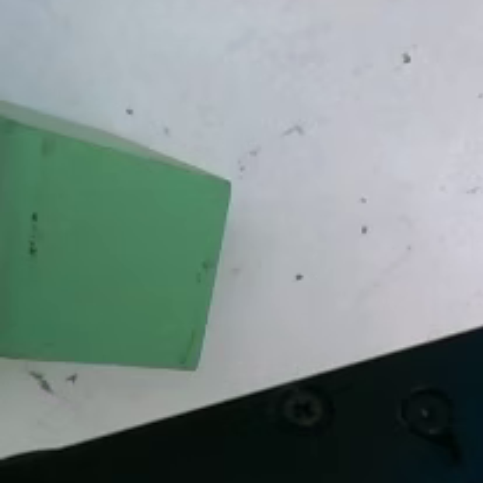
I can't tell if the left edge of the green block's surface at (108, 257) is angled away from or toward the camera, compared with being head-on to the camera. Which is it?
Toward
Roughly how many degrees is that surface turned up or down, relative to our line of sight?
Down by 19 degrees
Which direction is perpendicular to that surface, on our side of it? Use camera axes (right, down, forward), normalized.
x=0.57, y=0.27, z=-0.78
